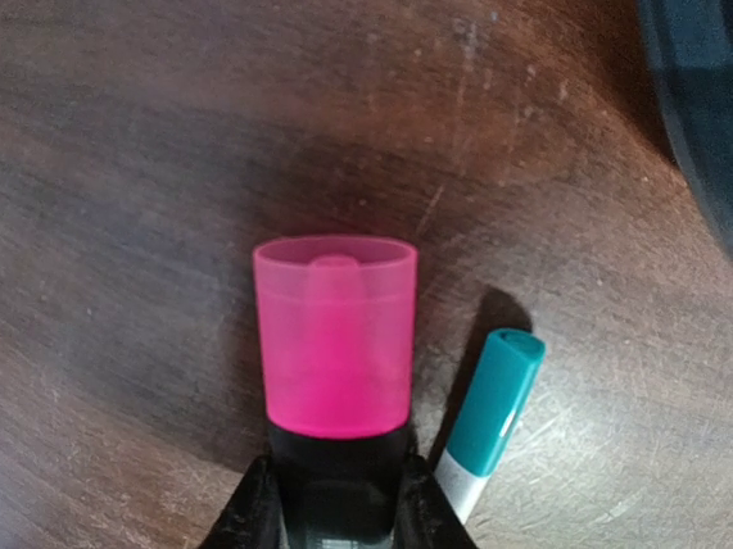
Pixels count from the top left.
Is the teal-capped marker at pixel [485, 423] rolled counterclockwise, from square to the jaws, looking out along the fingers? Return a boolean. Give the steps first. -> Ends: upper [521, 330]; lower [442, 514]
Axis, lower to upper (right, down, forward): [0.21, -0.94, -0.28]
Fingers: [-0.06, -0.45, 0.89]
Result: False
